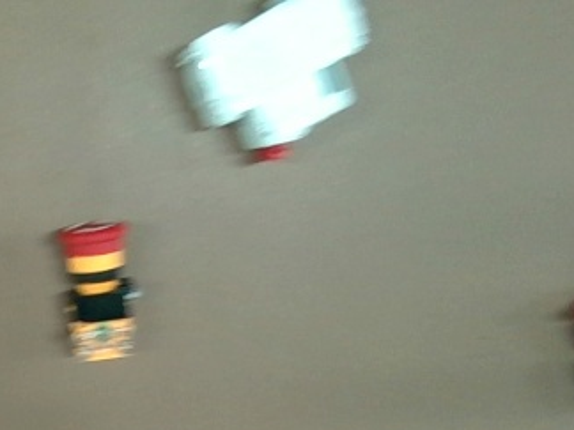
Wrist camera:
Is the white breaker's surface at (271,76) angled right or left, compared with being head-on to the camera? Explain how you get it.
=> Normal (right, down, forward): (0.36, 0.05, -0.93)
Result: right
